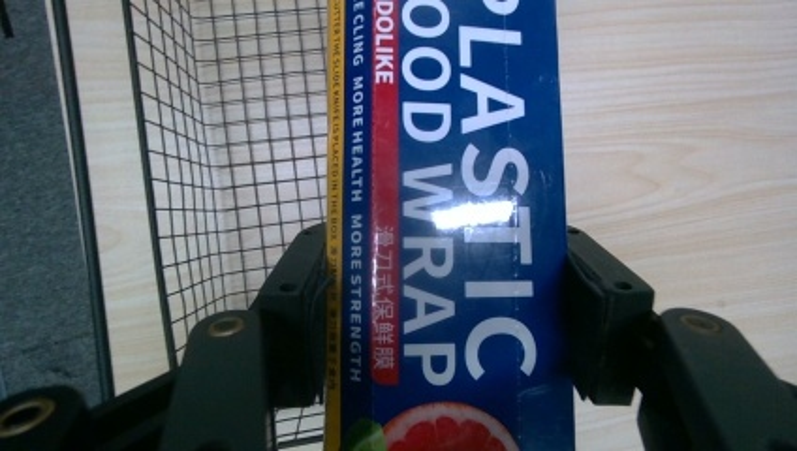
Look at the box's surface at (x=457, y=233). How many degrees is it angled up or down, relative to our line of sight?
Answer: 7 degrees up
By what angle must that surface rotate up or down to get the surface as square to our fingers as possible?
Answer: turn it 26 degrees down
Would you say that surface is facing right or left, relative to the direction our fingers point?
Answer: right
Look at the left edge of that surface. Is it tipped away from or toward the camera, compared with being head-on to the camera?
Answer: toward
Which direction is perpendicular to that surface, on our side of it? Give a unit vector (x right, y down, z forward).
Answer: x=0.14, y=-0.14, z=-0.98
